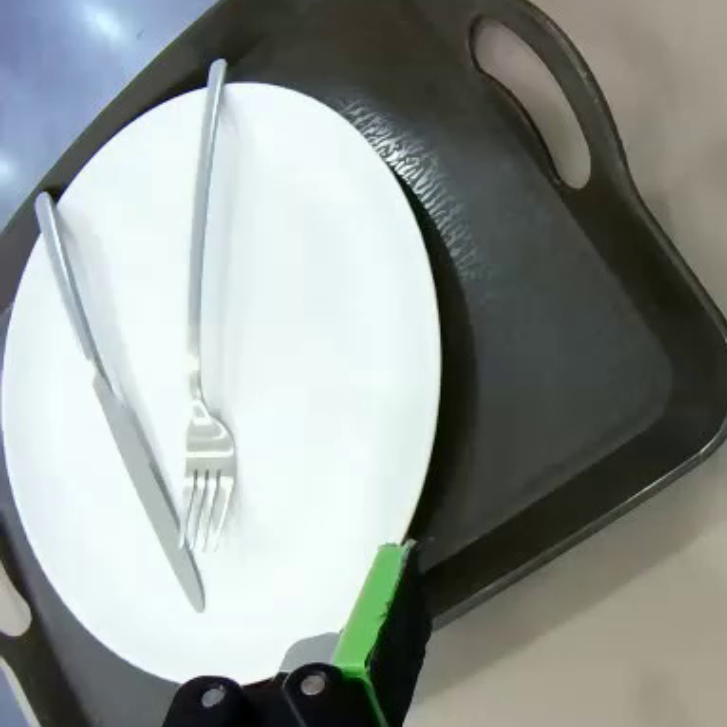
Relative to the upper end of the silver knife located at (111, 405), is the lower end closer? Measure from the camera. Yes
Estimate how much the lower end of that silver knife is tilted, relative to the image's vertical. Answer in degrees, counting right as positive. 22
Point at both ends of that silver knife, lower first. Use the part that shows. (211, 604) and (41, 193)
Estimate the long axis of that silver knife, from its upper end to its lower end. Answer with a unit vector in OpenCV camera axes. (0.49, 0.82, -0.28)
